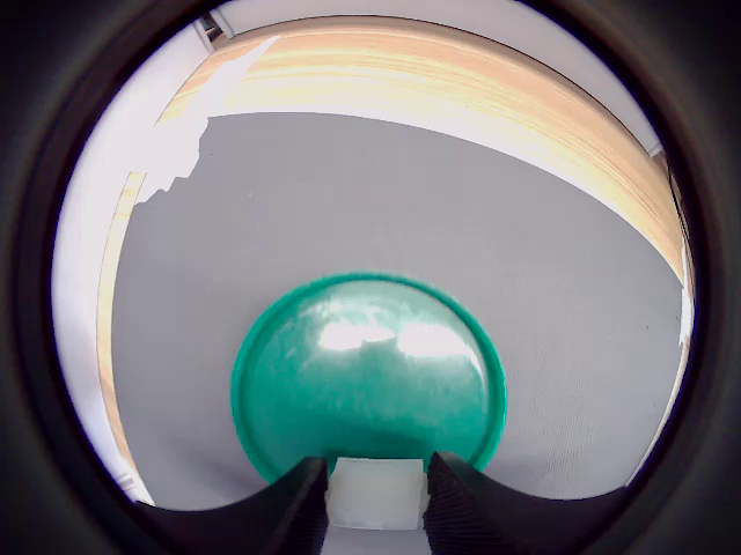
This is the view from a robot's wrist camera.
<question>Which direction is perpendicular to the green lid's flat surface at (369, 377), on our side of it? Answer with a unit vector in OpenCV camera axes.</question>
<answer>x=-0.06, y=-0.10, z=-0.99</answer>
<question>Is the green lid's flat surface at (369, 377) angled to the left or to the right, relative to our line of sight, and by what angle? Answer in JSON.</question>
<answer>{"direction": "left", "degrees": 4}</answer>
